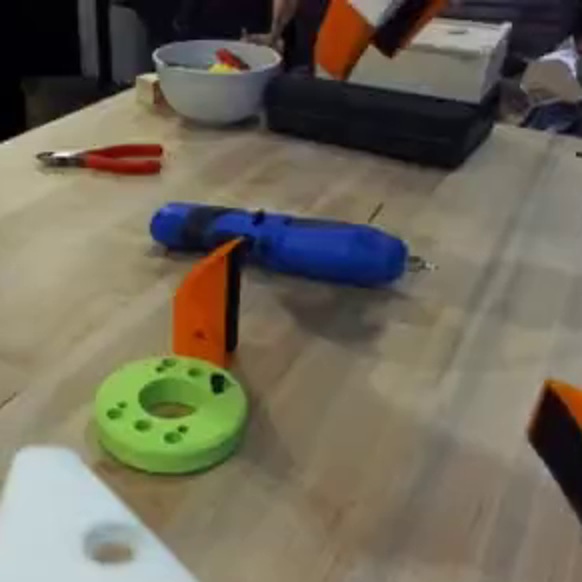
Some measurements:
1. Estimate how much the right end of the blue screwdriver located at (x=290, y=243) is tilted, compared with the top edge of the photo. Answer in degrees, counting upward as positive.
-12
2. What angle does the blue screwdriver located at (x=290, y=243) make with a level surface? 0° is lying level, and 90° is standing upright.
0°.
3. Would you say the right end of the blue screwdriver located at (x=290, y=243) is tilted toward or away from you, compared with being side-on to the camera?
Toward me.
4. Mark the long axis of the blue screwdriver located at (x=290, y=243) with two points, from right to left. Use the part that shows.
(x=432, y=272) and (x=153, y=214)
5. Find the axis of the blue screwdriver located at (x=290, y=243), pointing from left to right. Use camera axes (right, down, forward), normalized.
(0.95, 0.22, -0.22)
